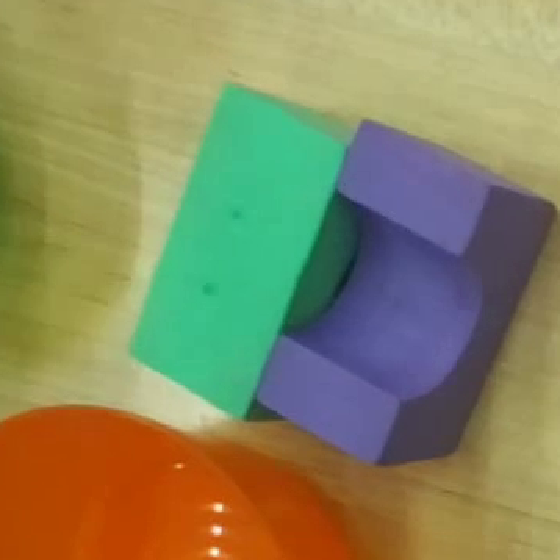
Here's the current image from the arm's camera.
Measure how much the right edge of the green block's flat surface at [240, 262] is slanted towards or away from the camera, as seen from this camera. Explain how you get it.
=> Normal (right, down, forward): x=-0.58, y=-0.03, z=-0.82
Result: 37° towards
